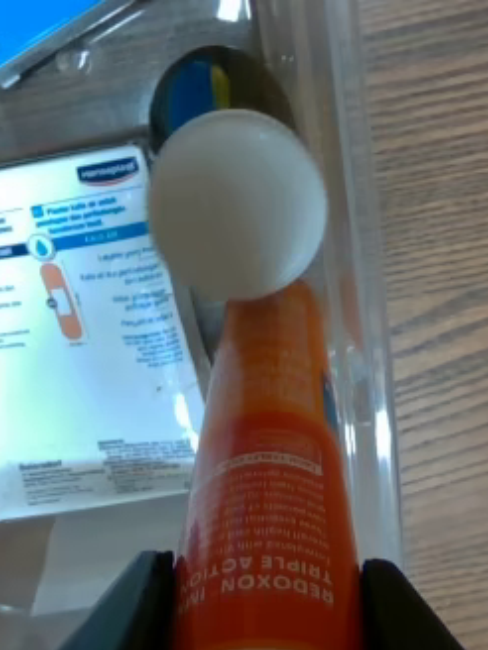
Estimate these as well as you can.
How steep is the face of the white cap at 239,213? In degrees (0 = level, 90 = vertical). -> 3°
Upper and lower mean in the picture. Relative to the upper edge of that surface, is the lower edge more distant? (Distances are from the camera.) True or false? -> True
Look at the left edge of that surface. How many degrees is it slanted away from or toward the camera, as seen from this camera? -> Away by 1°
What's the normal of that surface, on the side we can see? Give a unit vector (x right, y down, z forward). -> x=-0.01, y=0.33, z=-0.95
